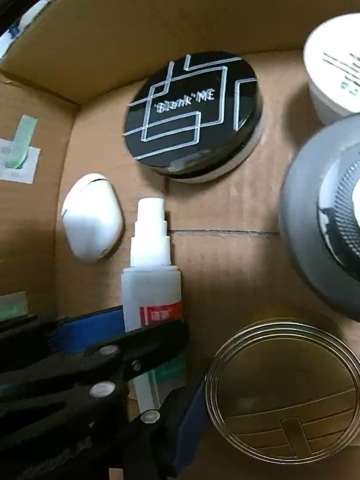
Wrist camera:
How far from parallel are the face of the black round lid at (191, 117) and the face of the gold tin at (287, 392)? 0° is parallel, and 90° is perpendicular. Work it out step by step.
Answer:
Normal (right, down, forward): (-0.47, -0.01, -0.88)
Other normal: (-0.44, -0.10, -0.89)
Result: 6 degrees
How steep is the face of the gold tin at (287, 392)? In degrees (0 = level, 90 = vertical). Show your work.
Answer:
Normal (right, down, forward): (-0.44, -0.10, -0.89)
Up: (-0.52, -0.02, -0.85)
Result: 7 degrees
